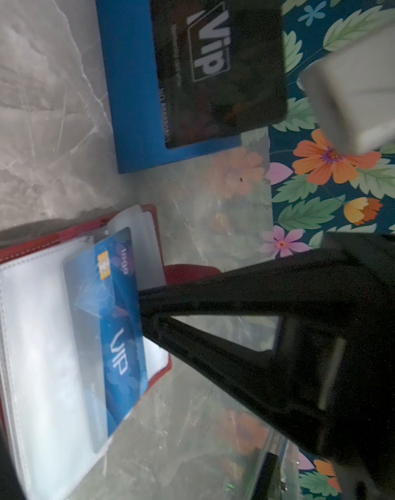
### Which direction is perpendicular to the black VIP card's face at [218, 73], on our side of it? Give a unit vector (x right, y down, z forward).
x=0.26, y=0.20, z=-0.94

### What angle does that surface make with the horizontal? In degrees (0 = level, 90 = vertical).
59 deg.

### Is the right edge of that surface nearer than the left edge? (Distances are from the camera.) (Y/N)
N

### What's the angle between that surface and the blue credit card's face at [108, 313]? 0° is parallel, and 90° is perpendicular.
57 deg.

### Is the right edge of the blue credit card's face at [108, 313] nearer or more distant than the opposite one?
More distant.

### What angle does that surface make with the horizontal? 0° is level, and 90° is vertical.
3 deg.

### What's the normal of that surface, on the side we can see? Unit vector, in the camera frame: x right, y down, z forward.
x=0.95, y=-0.02, z=-0.32

